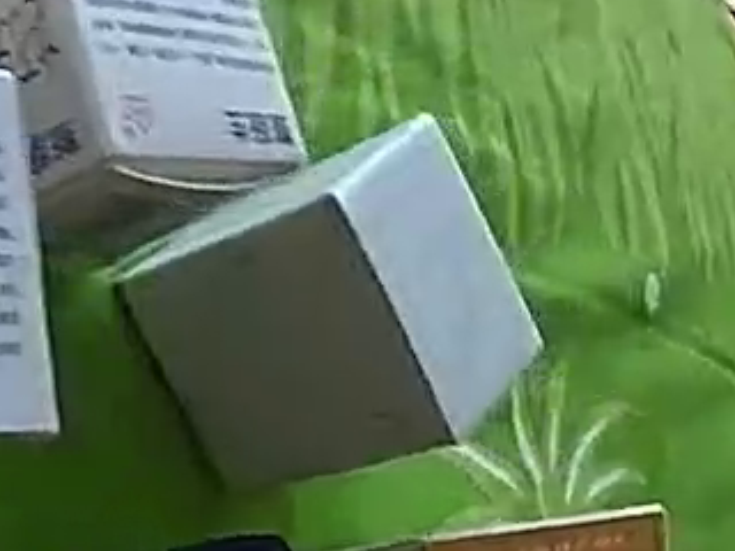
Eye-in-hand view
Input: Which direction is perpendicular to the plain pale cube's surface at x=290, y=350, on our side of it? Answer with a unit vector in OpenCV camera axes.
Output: [-0.43, 0.42, -0.80]
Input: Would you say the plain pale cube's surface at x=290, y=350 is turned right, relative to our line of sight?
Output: No
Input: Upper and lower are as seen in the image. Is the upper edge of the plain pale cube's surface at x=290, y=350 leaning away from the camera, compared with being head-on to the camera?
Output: No
